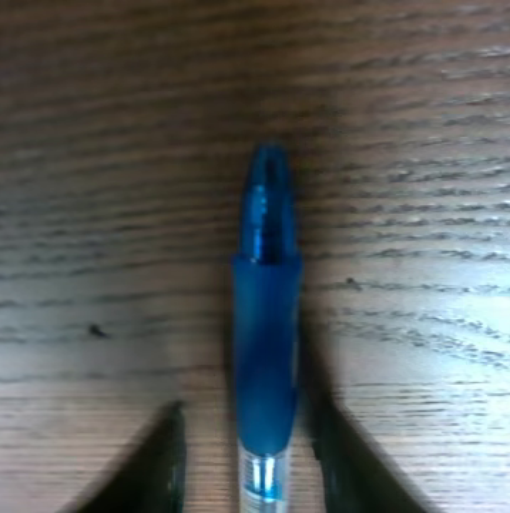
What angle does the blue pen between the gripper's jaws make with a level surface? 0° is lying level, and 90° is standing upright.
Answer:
5 degrees.
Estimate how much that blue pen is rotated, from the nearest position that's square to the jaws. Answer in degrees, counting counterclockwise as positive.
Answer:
0
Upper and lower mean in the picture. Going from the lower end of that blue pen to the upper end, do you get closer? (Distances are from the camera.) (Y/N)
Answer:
Y
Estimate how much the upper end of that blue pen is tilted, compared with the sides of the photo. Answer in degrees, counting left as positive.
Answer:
-1
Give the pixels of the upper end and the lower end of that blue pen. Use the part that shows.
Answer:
(x=268, y=146) and (x=263, y=512)
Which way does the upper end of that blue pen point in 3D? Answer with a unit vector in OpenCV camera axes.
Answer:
(0.00, -0.93, -0.38)
